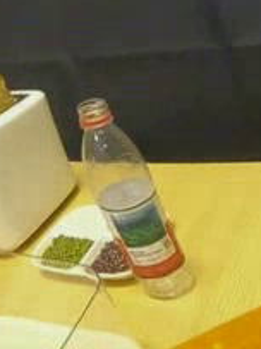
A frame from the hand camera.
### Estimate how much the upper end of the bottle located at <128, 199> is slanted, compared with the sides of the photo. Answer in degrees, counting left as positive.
25

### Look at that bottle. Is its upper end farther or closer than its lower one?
closer

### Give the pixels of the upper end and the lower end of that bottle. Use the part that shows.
<88, 100> and <179, 295>

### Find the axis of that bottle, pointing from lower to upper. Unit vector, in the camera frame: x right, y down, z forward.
[-0.34, -0.89, -0.29]

